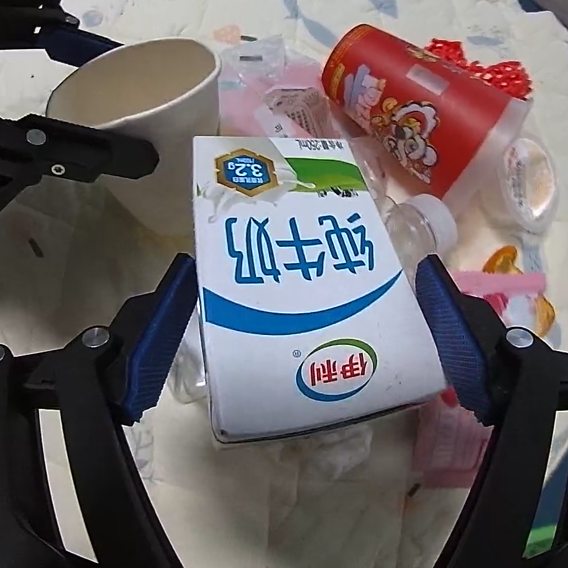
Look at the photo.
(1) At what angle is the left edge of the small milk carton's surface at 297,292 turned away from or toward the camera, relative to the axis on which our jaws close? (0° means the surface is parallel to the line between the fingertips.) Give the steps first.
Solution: Normal (right, down, forward): [0.14, -0.47, -0.87]
Line between the fingertips: [1.00, 0.01, -0.06]
Result: Toward the camera by 10 degrees
